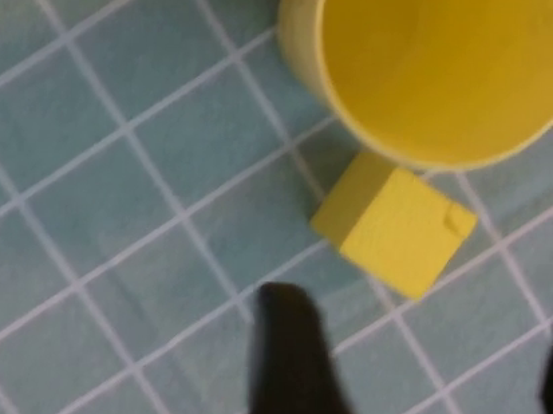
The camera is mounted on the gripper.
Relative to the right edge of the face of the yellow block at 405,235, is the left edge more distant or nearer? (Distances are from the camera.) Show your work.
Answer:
Normal (right, down, forward): [0.21, 0.19, -0.96]
Result: nearer
